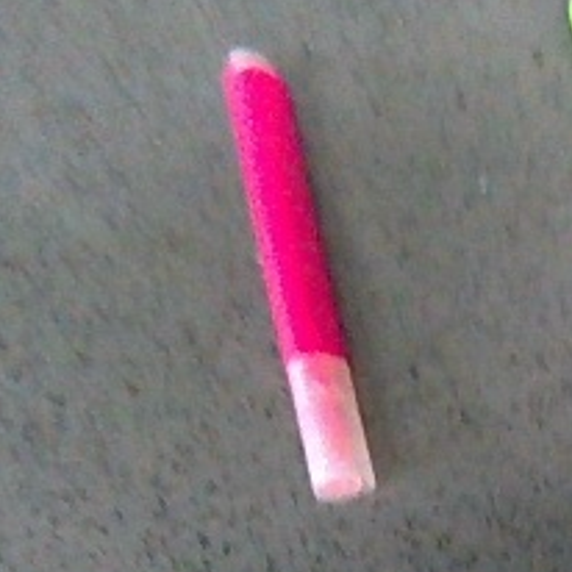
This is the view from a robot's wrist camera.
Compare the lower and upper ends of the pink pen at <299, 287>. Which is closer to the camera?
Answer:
The lower end
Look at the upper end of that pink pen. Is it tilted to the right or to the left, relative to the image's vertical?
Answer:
To the left
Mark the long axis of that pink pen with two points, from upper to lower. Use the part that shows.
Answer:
<247, 51> and <346, 499>
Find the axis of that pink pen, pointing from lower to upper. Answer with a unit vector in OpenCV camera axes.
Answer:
(-0.13, -0.82, 0.56)
